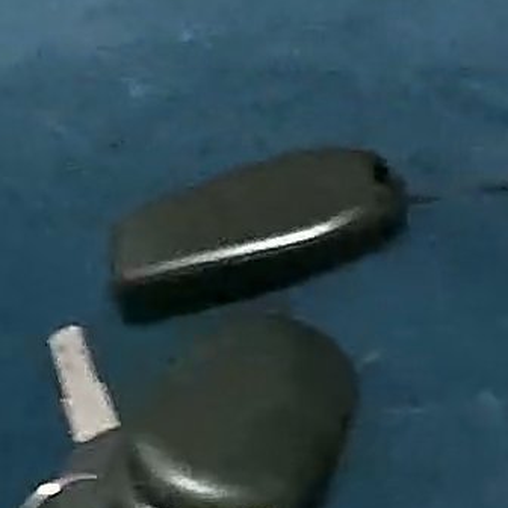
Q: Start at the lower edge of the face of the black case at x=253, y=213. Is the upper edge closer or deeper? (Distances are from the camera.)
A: Deeper
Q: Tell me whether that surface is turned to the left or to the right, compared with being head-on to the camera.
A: To the left
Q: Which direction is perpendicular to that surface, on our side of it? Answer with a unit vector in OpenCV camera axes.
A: (-0.20, -0.71, -0.67)
